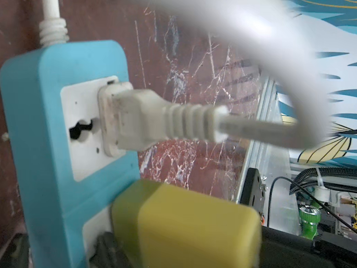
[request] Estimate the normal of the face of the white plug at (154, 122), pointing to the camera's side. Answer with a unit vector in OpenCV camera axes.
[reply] [-0.30, 0.29, -0.91]
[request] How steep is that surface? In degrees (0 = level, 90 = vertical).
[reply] 83°.
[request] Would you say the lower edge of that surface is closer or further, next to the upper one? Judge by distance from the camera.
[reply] Further.
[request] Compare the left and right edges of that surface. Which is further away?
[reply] Left.
